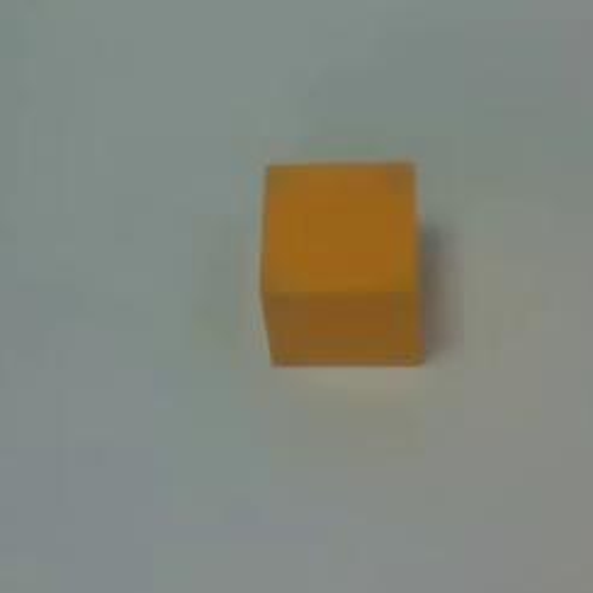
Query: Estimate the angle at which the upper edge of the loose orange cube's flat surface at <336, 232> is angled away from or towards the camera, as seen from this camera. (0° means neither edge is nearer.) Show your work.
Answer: Normal (right, down, forward): (-0.06, -0.54, -0.84)
Result: Away by 35 degrees
